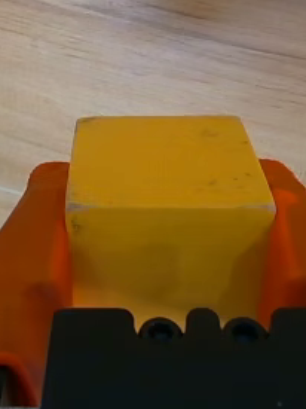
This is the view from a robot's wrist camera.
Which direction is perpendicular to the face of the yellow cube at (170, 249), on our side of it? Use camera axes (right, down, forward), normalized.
[0.02, 0.58, -0.81]

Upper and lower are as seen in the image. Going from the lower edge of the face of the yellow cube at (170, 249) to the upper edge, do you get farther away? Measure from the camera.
No.

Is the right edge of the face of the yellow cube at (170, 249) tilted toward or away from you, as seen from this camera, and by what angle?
3 deg away from me.

